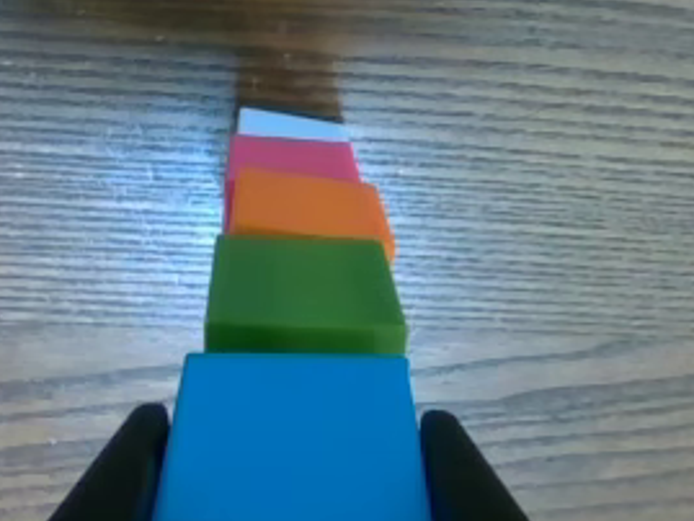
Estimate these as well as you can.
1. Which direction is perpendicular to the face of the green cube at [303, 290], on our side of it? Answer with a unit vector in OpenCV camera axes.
(0.05, -0.88, -0.48)
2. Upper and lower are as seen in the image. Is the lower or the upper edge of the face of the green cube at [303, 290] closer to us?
the lower edge
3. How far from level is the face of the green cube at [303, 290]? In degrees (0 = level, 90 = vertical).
87 degrees
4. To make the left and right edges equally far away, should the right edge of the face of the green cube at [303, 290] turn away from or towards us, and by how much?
turn it towards us by 3 degrees
